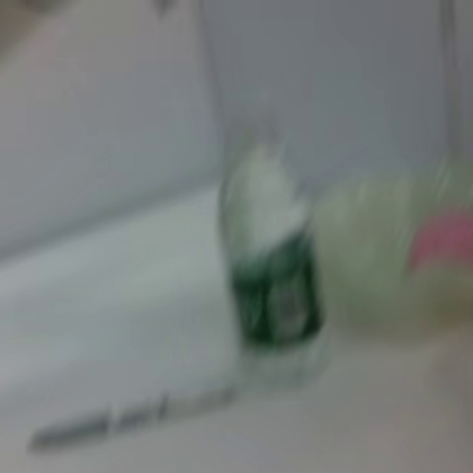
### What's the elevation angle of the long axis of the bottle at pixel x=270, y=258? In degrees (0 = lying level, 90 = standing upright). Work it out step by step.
Ends: upper x=249, y=133; lower x=291, y=384
Axis, lower to upper (right, down, forward): (-0.17, -0.94, -0.29)
Up: (-0.19, -0.92, -0.35)
Result: 86 degrees

